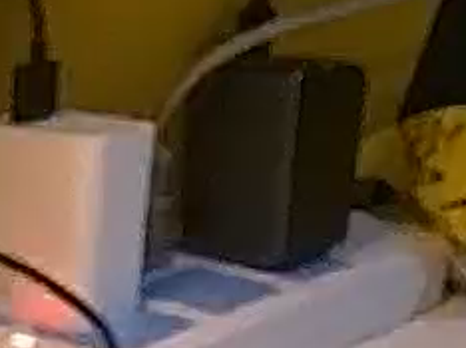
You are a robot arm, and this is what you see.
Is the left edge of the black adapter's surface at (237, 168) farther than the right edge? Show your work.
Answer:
Normal (right, down, forward): x=-0.50, y=0.13, z=-0.86
Result: yes
